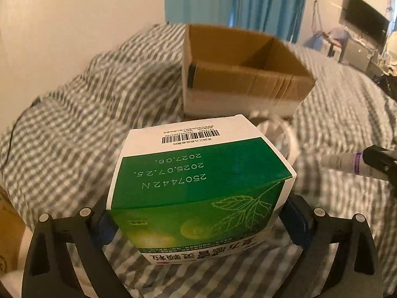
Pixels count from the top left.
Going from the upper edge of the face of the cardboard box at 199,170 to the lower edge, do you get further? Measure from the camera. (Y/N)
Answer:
N
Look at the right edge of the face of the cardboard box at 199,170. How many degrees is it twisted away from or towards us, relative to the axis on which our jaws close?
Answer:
Towards by 4 degrees.
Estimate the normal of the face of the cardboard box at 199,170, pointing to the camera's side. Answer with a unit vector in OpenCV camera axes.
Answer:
x=-0.06, y=-0.77, z=-0.63
